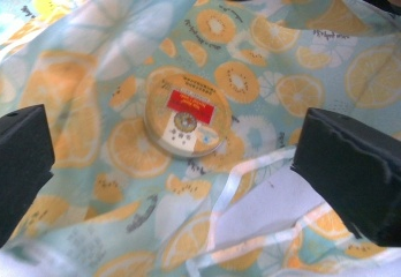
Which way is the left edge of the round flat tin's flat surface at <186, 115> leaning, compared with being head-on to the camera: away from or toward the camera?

toward

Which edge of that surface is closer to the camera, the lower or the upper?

lower

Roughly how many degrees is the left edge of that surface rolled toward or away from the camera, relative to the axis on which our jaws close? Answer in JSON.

{"direction": "toward", "degrees": 10}

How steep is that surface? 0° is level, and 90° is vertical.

2°

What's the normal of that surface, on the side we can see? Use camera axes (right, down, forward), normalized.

(0.33, -0.39, -0.86)

